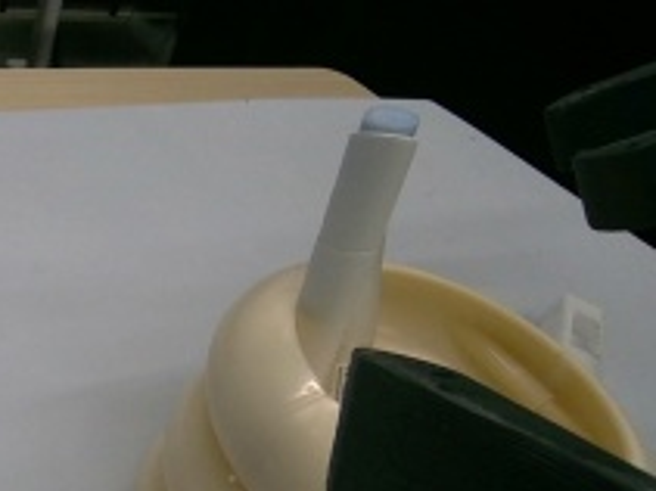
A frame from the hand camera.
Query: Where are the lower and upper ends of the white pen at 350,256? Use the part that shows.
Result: 315,392 and 387,106
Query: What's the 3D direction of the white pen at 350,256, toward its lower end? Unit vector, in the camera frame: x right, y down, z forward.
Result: [-0.15, 0.87, 0.47]
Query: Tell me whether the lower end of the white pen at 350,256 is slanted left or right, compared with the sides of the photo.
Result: left
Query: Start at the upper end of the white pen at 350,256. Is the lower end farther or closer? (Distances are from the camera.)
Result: farther
